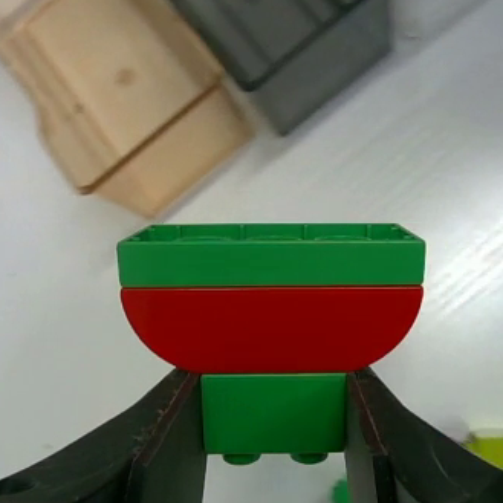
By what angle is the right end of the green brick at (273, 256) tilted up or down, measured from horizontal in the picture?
up by 2 degrees
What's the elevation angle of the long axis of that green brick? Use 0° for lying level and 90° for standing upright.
14 degrees
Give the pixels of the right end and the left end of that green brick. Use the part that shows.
(424, 252) and (118, 261)
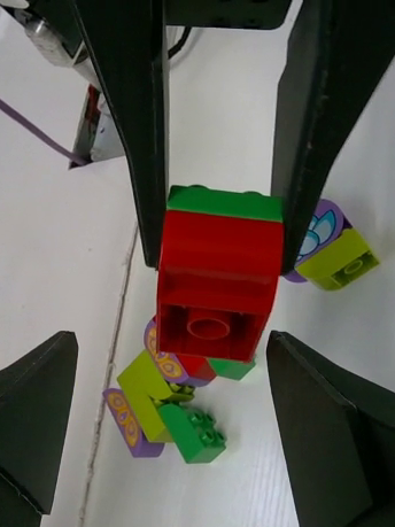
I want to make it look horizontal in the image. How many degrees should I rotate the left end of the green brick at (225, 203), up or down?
turn it down by 8 degrees
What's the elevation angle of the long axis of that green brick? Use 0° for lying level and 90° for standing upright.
34 degrees
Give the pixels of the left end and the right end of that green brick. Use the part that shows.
(168, 195) and (283, 211)
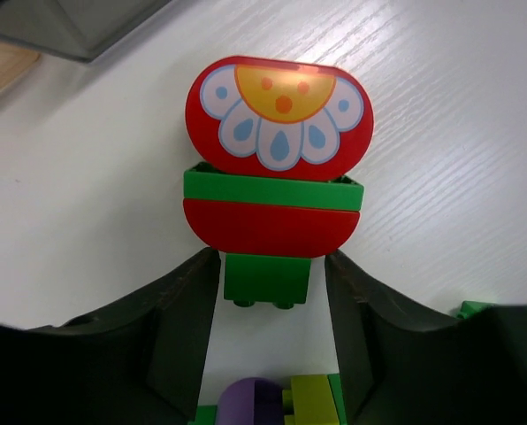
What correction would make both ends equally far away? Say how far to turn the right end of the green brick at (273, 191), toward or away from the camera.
turn it toward the camera by 1 degree
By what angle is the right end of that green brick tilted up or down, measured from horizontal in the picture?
down by 6 degrees
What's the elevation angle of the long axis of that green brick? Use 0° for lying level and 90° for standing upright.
2 degrees
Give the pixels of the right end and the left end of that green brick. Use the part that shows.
(362, 200) and (183, 182)
